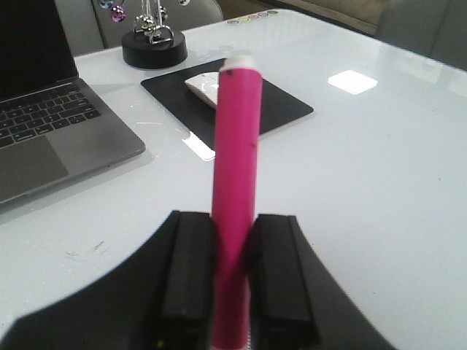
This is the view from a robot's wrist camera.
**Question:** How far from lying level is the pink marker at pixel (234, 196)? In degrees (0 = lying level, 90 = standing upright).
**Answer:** 51°.

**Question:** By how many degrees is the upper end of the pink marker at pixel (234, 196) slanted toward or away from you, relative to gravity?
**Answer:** Away by 39°.

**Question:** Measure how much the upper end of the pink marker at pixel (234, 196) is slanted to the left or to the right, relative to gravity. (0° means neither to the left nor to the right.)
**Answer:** Right by 1°.

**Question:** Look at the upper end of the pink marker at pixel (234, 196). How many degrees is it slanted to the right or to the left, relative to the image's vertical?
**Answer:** Right by 2°.

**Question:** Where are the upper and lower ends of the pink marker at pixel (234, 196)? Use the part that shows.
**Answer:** (239, 56) and (228, 349)

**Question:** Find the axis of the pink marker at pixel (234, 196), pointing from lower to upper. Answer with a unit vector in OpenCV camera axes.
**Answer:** x=0.04, y=-1.00, z=-0.05

